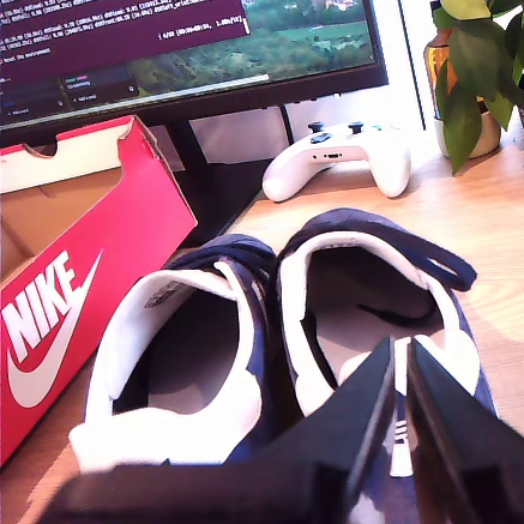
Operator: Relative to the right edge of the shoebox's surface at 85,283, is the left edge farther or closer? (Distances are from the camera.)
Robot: Closer
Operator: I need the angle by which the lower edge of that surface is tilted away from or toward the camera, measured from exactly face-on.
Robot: Toward the camera by 8°
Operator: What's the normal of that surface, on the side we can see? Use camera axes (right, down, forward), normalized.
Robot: [0.89, -0.11, -0.45]
